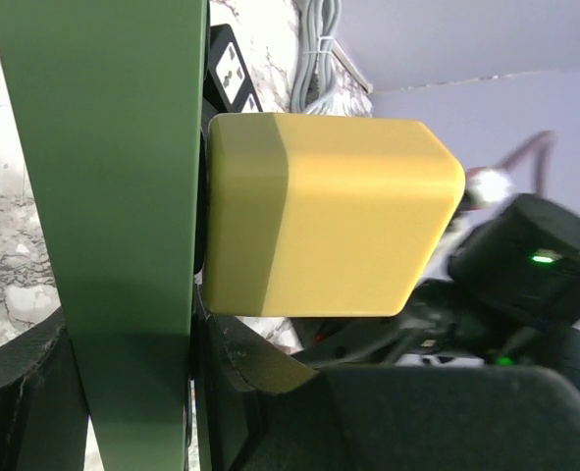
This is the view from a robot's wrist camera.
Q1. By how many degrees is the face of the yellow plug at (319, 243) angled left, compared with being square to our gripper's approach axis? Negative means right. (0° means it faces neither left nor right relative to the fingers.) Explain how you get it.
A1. Normal (right, down, forward): x=0.20, y=0.64, z=-0.75
Fingers: x=-0.19, y=-0.76, z=0.63
Result: 1

